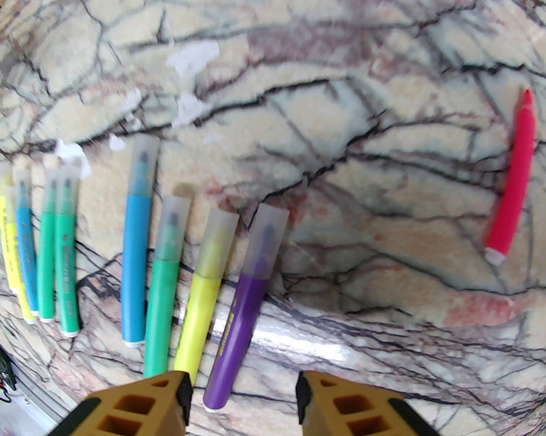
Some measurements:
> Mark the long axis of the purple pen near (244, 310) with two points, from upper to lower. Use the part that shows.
(275, 205) and (212, 410)
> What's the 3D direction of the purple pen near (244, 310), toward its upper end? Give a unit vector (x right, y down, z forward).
(0.27, -0.96, -0.03)
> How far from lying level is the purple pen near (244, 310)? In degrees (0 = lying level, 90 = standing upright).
3 degrees
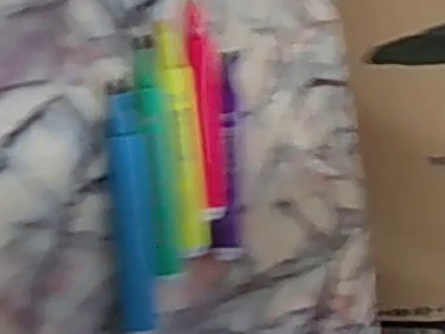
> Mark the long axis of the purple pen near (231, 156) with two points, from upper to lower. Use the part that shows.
(228, 54) and (232, 258)
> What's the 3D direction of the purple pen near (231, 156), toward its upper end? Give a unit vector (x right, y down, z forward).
(-0.03, -0.97, 0.24)
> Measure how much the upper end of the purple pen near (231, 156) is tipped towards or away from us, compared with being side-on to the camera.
away by 15 degrees
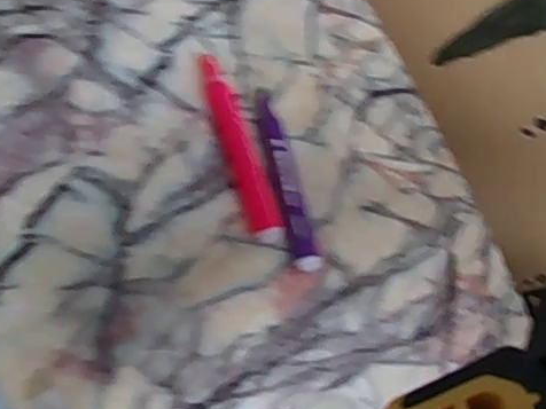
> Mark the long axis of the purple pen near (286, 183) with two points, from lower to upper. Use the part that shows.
(311, 271) and (261, 95)
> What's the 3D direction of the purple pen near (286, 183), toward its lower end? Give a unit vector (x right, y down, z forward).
(0.25, 0.92, -0.30)
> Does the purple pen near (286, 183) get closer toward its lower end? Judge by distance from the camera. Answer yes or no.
yes
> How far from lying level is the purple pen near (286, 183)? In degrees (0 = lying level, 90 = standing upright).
1 degree
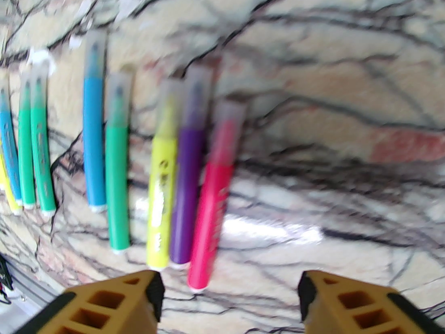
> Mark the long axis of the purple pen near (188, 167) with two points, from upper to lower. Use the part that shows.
(202, 65) and (179, 269)
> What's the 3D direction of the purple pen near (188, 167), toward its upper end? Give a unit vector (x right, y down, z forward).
(0.13, -0.98, -0.17)
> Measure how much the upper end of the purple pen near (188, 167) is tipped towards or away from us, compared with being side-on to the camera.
towards by 12 degrees
